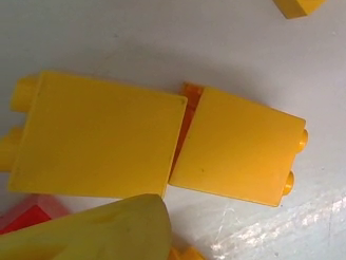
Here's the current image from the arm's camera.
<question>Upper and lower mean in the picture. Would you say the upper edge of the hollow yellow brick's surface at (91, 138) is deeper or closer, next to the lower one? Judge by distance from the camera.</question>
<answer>closer</answer>
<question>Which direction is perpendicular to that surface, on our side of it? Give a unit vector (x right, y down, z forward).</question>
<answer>x=0.17, y=0.16, z=-0.97</answer>
